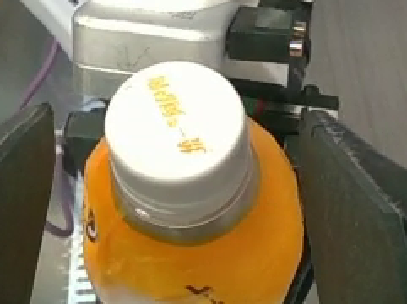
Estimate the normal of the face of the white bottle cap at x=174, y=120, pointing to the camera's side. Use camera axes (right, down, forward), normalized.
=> x=-0.04, y=-0.45, z=-0.89
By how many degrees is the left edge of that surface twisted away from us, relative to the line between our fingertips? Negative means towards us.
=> 4
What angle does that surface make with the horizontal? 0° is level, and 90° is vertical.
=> 6 degrees
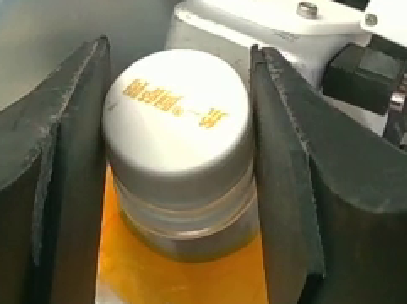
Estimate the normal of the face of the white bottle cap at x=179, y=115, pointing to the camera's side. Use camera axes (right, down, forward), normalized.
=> x=-0.06, y=-0.48, z=-0.88
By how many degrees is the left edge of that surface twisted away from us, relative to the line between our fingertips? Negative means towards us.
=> 4
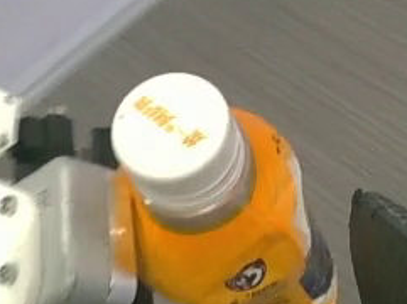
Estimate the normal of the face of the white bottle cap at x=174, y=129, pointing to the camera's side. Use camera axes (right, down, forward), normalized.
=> x=-0.22, y=-0.44, z=-0.87
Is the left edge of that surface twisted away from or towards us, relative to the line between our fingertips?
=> away
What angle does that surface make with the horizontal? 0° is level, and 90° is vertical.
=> 7 degrees
